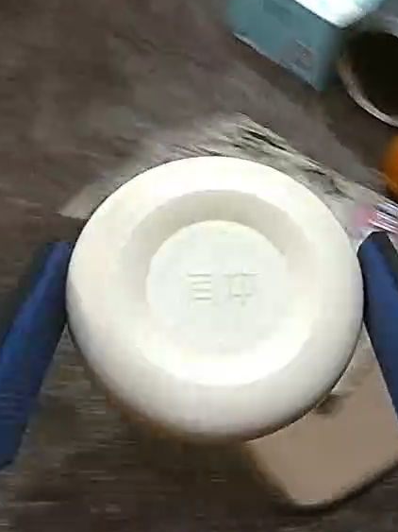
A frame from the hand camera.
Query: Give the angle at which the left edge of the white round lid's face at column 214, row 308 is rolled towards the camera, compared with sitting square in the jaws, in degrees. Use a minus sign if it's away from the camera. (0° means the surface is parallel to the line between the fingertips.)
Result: 4
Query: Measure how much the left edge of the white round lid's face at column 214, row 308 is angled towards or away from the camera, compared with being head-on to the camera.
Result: 6 degrees towards the camera
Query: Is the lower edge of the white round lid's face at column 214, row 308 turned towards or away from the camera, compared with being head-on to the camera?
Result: towards the camera
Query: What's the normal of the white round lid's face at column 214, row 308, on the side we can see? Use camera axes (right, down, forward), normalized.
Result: [0.07, -0.31, -0.95]
